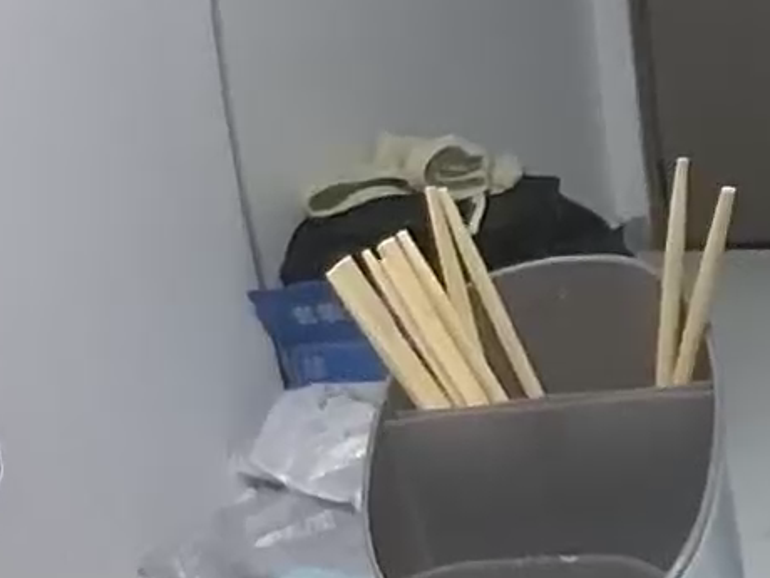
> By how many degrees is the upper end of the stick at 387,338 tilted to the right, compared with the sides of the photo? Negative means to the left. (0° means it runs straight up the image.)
-34
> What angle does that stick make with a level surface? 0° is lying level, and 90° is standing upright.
64°
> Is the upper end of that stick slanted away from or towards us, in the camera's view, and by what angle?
towards by 3°
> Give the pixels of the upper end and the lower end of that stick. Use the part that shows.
337,263 and 439,413
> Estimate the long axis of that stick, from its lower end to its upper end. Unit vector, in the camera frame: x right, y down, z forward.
(-0.57, -0.82, 0.00)
